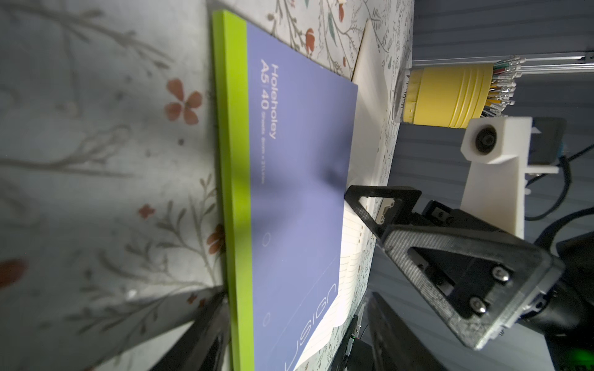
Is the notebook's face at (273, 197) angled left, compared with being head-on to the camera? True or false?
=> False
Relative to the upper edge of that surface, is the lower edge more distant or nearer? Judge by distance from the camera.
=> More distant
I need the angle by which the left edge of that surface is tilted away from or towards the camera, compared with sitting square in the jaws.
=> Towards by 59 deg
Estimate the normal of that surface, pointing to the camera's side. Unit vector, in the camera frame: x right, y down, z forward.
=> [0.86, 0.19, -0.48]
